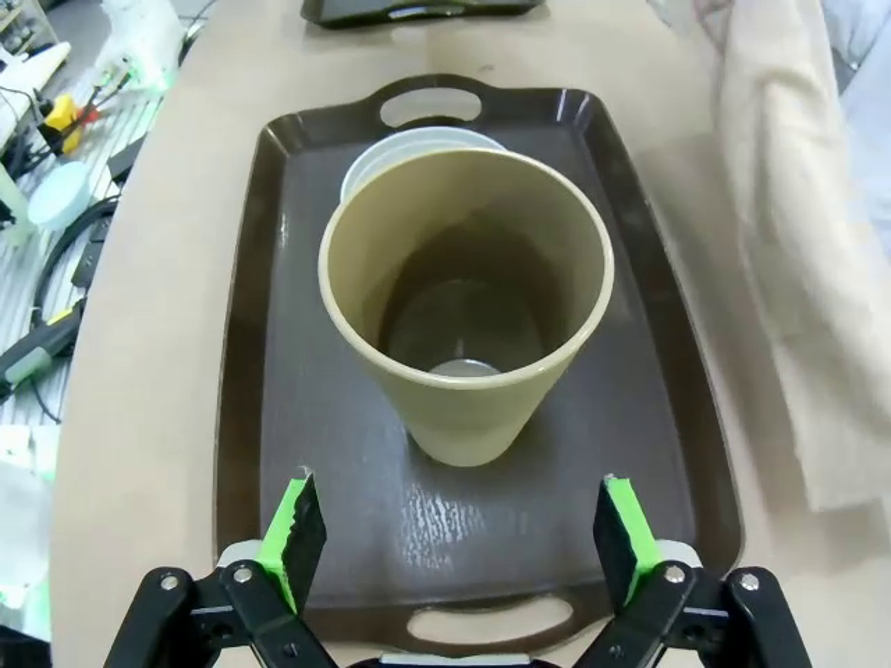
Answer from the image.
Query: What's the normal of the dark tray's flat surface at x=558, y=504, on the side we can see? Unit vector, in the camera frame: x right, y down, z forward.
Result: x=-0.04, y=-0.44, z=-0.90
